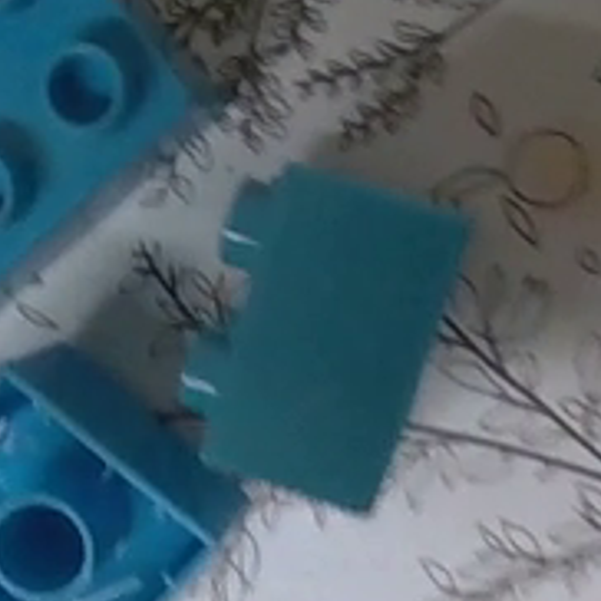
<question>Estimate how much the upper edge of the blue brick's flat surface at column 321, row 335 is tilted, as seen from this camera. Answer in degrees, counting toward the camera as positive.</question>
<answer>6</answer>
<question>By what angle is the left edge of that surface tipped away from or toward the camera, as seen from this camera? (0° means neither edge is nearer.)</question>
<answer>7 deg away from the camera</answer>
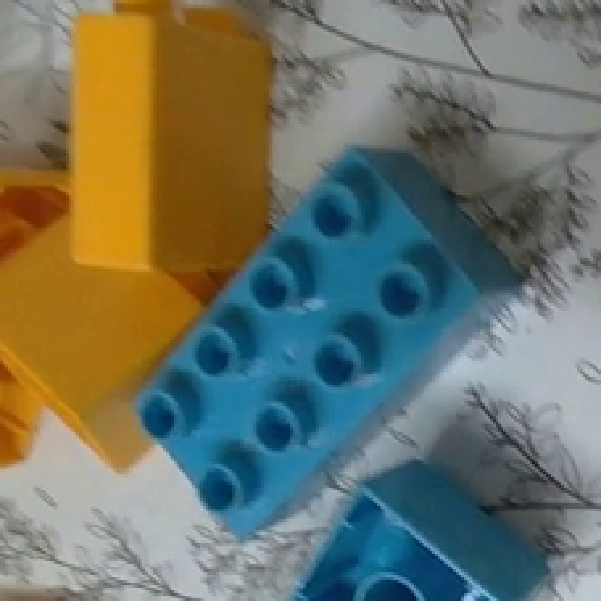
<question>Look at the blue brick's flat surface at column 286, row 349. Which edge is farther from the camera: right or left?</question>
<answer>The left edge</answer>
